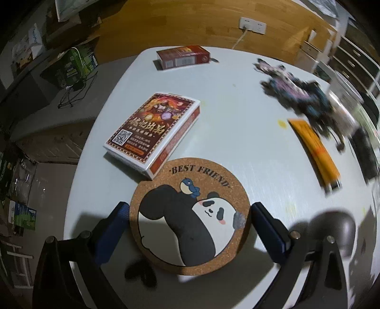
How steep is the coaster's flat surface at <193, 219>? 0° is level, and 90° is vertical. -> 2°
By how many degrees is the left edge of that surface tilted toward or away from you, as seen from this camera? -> 0°
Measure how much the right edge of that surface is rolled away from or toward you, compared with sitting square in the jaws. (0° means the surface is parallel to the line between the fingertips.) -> 2° toward
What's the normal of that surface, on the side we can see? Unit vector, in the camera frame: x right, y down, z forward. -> (-0.02, -0.52, -0.85)
